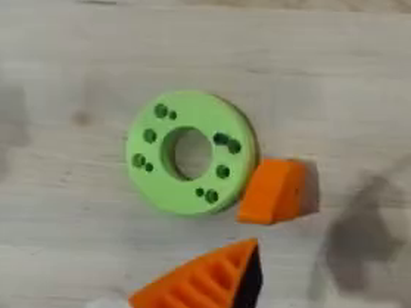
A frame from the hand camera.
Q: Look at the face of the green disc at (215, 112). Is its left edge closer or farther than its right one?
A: farther
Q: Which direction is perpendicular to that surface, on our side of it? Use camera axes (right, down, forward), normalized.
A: [-0.36, -0.06, -0.93]
